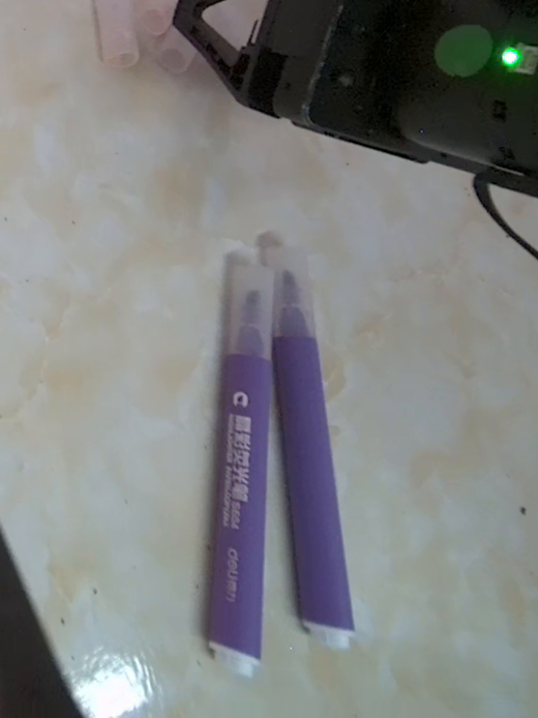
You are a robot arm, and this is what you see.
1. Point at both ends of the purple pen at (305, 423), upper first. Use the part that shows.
(284, 237) and (329, 646)
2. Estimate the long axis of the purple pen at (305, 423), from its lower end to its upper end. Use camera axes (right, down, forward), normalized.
(-0.01, -0.98, 0.19)
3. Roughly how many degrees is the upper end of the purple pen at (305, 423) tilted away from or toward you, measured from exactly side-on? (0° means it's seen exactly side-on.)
away from me by 8 degrees
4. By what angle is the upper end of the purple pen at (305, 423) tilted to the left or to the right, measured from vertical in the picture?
to the left by 6 degrees
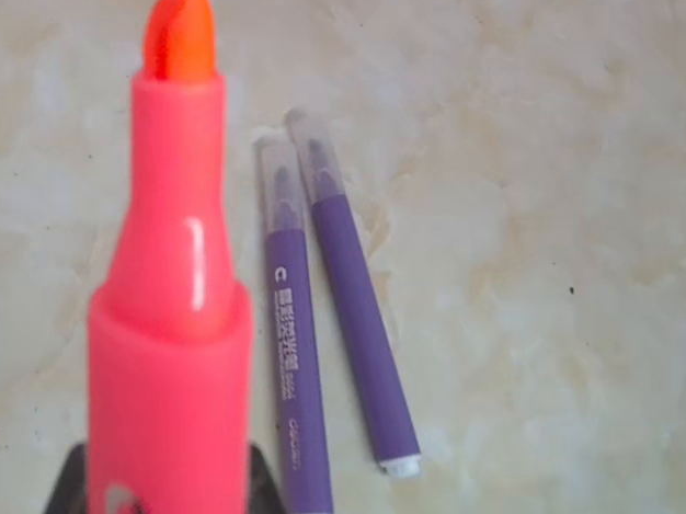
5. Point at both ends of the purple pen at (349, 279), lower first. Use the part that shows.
(403, 477) and (303, 106)
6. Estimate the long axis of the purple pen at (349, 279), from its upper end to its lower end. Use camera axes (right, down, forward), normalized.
(0.25, 0.95, -0.21)
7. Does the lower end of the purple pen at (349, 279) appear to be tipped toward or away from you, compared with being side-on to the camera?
toward me
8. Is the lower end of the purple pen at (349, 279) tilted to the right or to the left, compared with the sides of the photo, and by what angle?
to the right by 15 degrees
